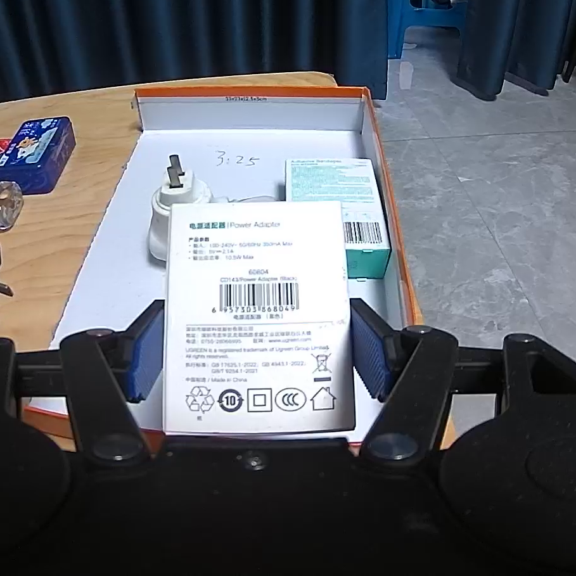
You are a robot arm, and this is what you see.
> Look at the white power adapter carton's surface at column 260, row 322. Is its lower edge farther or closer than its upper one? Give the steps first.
Normal (right, down, forward): [0.05, -0.26, -0.96]
Result: Closer
